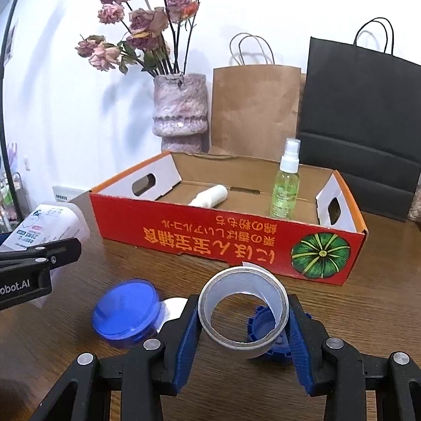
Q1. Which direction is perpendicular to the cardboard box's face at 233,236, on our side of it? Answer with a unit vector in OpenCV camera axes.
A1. x=-0.33, y=0.48, z=-0.81

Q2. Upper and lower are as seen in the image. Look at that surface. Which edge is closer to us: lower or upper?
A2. the upper edge

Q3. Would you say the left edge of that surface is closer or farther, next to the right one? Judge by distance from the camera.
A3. farther

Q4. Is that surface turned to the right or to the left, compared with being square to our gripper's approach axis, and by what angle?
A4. 14° to the left

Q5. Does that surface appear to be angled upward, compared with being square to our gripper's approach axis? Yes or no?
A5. no

